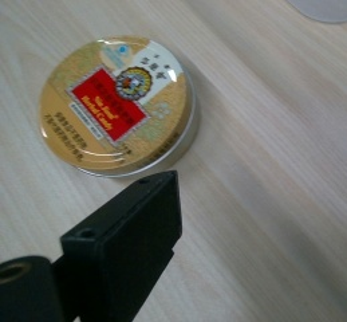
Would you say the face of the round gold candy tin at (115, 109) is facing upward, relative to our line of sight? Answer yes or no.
Yes
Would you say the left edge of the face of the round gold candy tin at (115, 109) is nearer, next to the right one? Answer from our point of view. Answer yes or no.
No
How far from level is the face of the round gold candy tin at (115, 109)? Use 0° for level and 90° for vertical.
0 deg
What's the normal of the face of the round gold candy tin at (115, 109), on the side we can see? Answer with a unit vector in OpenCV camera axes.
(-0.35, -0.27, -0.90)
